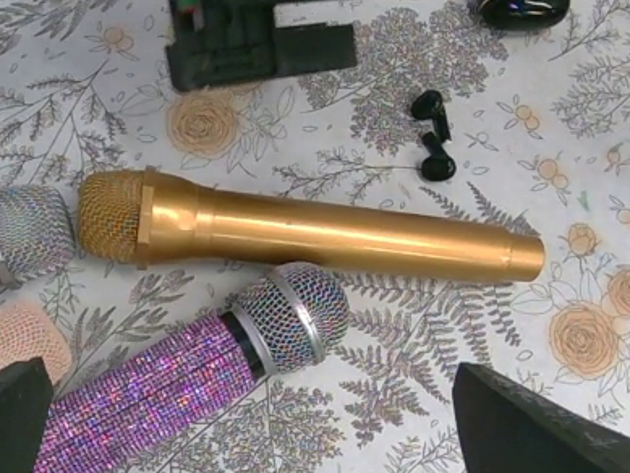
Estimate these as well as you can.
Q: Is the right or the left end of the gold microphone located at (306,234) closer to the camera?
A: the left end
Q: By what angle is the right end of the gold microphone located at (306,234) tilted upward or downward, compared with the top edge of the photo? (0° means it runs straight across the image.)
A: 6° downward
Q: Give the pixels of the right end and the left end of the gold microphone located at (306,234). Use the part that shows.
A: (543,260) and (78,209)
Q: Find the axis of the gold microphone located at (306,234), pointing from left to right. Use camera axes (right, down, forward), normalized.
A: [0.96, 0.11, 0.26]
